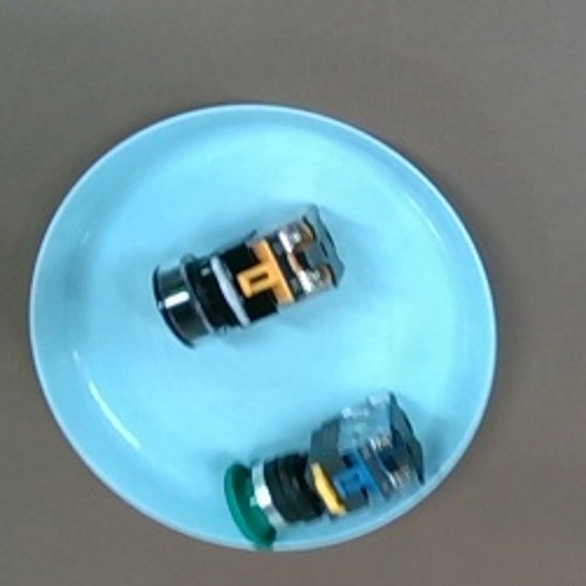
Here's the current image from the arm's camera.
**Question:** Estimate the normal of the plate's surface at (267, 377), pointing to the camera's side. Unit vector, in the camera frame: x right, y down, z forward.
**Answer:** [-0.12, 0.25, -0.96]

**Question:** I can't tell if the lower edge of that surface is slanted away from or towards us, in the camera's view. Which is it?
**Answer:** Away

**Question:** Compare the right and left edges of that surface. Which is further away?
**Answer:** Left

